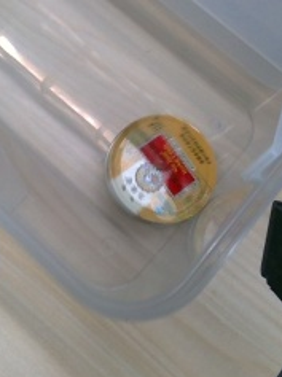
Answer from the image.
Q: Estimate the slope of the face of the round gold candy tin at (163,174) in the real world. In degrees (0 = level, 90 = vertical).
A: 7°.
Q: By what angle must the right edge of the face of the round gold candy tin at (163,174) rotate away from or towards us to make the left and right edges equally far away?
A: Turn it towards us by 9°.
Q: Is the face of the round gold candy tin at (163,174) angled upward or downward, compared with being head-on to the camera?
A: Up.
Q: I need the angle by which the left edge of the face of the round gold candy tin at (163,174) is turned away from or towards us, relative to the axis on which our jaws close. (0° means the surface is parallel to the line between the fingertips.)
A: Away by 3°.
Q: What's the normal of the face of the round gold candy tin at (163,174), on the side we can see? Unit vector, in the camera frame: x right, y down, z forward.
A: x=0.09, y=-0.15, z=-0.98
